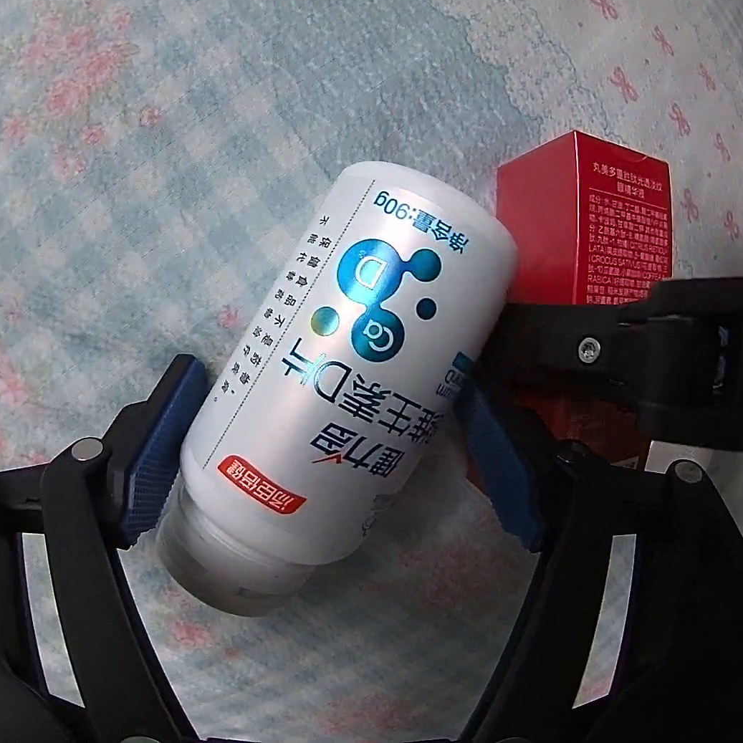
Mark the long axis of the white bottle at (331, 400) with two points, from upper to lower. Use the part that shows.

(444, 182) and (206, 606)

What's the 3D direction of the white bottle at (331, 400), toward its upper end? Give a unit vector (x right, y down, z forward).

x=0.47, y=-0.88, z=-0.12

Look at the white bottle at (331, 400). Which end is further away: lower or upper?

Lower

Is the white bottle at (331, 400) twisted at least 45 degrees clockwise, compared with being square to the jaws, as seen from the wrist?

No

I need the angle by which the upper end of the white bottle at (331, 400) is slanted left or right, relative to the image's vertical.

Right by 29 degrees

